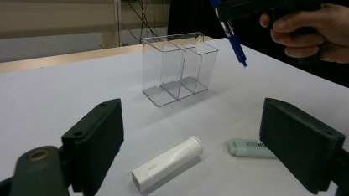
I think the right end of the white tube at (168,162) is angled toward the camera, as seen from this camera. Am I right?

No.

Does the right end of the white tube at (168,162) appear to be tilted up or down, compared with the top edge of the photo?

Up.

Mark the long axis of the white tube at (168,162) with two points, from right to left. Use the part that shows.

(200,142) and (134,183)

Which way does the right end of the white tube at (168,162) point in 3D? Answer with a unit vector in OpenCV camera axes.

[0.80, -0.33, 0.51]

